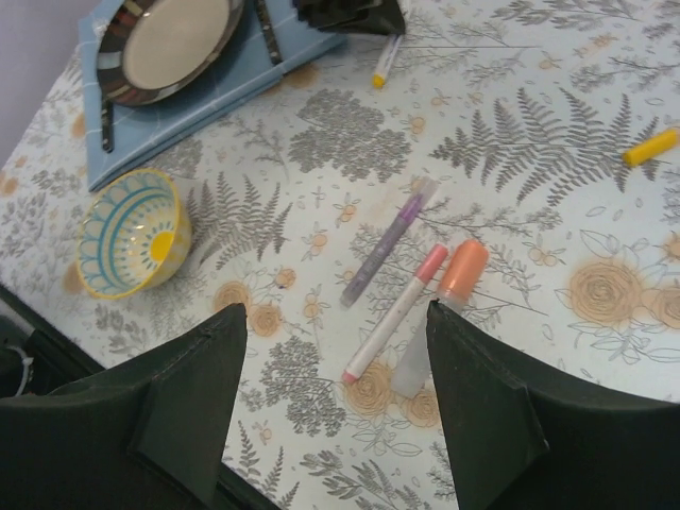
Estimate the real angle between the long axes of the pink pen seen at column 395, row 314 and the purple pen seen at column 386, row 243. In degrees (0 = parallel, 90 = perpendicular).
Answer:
1°
